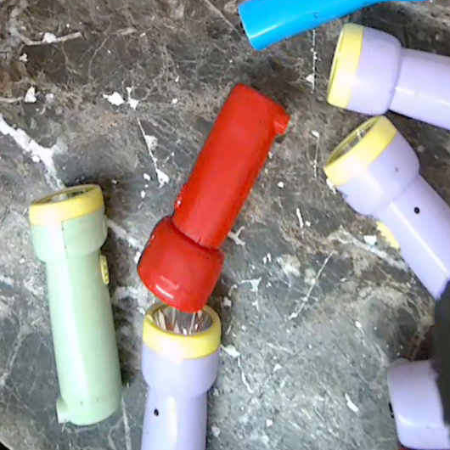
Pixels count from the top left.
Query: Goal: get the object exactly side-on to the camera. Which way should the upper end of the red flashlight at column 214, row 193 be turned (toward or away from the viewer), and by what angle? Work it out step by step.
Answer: Ends: upper column 260, row 93; lower column 164, row 302
Axis, lower to upper (right, down, forward): (0.46, -0.86, -0.20)
Result: Turn it away from the viewer by 10°.
